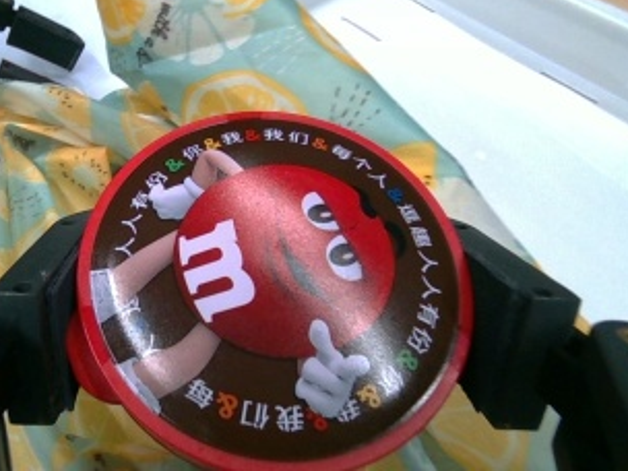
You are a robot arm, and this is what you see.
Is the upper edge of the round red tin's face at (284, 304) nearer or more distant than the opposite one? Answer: more distant
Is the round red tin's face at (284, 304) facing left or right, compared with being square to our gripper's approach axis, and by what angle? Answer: right by 3°
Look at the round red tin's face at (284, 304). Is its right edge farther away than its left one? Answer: yes
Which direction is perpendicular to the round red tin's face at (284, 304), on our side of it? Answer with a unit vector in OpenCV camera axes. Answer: [0.23, -0.41, -0.88]
